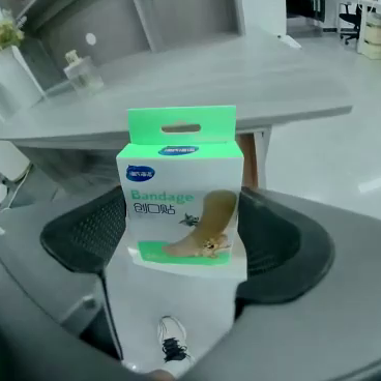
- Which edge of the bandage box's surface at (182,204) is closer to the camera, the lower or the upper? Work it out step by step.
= Normal (right, down, forward): (0.02, 0.59, -0.81)
Result: upper
